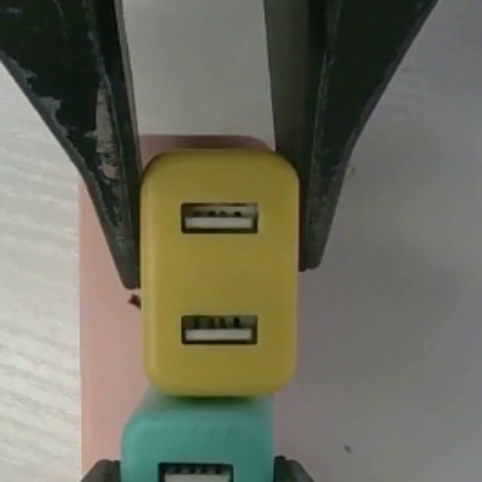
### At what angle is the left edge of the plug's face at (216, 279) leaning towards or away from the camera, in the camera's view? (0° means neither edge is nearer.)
0 degrees

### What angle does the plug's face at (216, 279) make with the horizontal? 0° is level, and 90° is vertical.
1 degree

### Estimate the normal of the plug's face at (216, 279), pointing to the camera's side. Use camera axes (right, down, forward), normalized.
(0.03, -0.04, -1.00)

